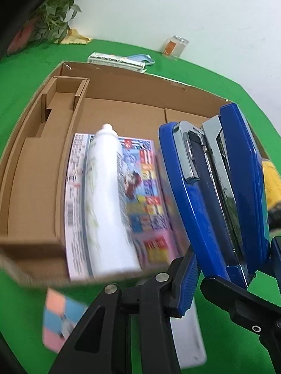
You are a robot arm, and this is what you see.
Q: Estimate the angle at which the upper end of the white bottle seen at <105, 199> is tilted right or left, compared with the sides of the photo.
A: Left by 4°.
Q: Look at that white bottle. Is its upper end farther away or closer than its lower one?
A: Farther away.
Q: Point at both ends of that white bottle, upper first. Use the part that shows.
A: <106, 123> and <118, 274>
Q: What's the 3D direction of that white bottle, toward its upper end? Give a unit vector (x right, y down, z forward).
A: [-0.15, -0.85, 0.51]
